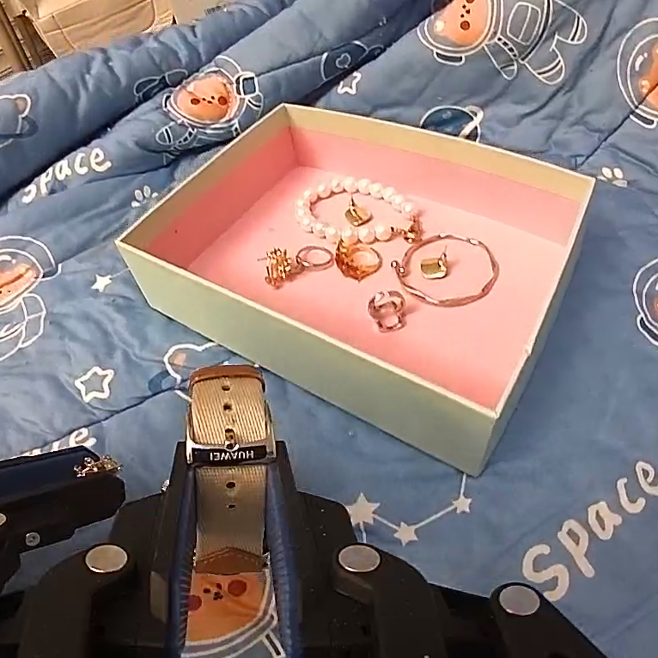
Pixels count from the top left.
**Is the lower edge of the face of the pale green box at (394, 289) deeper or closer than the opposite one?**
closer

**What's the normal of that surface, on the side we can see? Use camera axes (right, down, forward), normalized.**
(-0.12, -0.60, -0.79)

